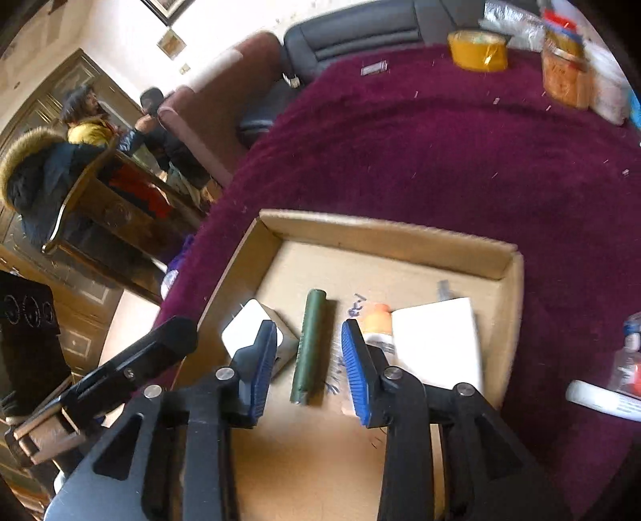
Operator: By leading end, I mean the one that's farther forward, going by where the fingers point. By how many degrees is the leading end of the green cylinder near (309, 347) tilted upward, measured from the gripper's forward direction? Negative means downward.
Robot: 47
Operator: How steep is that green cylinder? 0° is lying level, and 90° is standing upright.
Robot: 1 degree.
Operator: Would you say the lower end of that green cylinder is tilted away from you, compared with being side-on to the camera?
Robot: No.
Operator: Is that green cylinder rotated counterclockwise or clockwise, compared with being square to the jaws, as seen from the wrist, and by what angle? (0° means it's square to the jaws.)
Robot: CW by 11 degrees.
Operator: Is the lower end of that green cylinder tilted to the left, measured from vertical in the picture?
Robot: Yes.
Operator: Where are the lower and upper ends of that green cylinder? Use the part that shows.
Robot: (300, 404) and (317, 289)
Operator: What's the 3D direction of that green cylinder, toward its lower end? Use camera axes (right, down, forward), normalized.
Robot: (-0.11, 0.87, -0.48)
